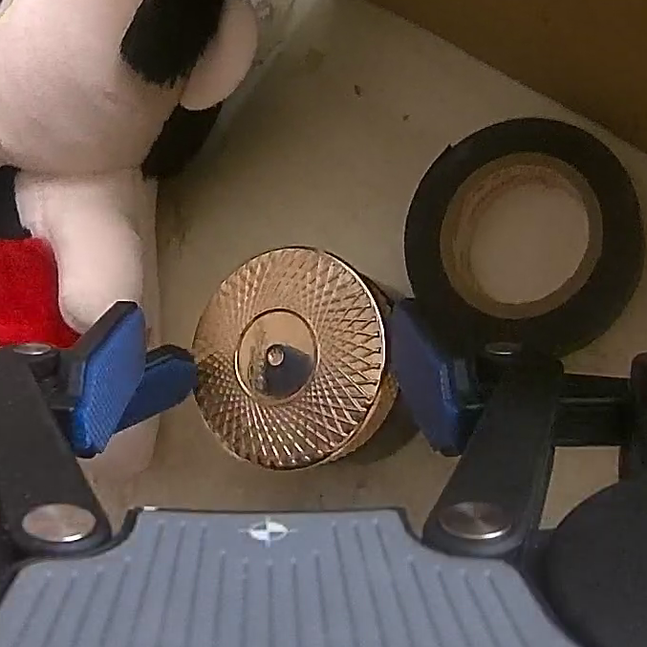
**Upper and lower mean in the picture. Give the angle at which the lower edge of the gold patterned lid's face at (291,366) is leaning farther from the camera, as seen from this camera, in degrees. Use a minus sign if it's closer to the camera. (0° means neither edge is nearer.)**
0

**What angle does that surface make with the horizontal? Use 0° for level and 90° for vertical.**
6 deg

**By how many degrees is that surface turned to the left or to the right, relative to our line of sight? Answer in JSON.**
{"direction": "left", "degrees": 30}

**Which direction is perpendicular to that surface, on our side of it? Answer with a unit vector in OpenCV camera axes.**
(-0.46, -0.05, -0.89)

